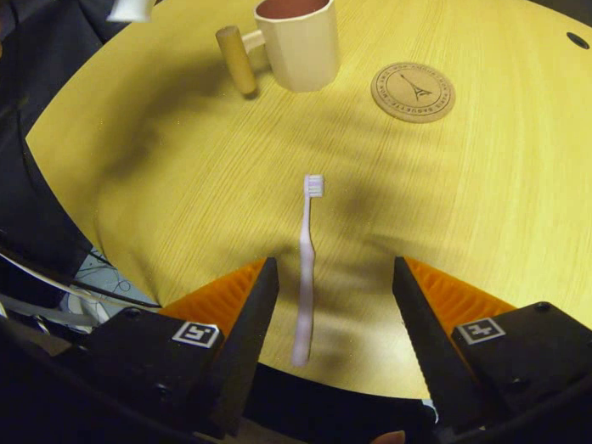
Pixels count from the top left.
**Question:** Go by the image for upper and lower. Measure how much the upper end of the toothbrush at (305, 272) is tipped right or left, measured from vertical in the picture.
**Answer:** Right by 1°.

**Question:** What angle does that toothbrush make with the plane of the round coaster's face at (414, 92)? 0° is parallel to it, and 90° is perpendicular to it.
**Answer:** 1°.

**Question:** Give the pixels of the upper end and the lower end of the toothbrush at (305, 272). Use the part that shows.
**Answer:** (308, 174) and (304, 366)

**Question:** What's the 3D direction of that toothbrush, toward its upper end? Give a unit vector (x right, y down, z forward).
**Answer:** (0.05, -0.97, 0.23)

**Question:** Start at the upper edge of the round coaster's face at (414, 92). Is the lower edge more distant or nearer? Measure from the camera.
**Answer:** Nearer.

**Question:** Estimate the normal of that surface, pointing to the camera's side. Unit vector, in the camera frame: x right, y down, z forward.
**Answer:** (-0.21, -0.22, -0.95)

